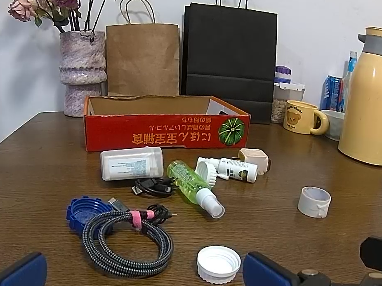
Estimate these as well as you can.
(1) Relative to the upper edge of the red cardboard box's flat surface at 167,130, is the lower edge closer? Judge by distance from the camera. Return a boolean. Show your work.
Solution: Normal (right, down, forward): (0.29, 0.37, -0.88)
Result: false
